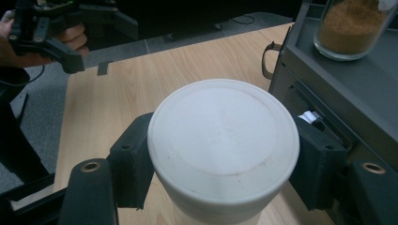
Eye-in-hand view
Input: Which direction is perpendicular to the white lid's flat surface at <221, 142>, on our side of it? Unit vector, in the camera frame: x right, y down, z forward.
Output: x=-0.02, y=-0.64, z=-0.77
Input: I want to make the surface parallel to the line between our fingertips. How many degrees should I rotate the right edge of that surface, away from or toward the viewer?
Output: turn it away from the viewer by 2 degrees
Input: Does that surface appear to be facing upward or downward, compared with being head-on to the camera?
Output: up
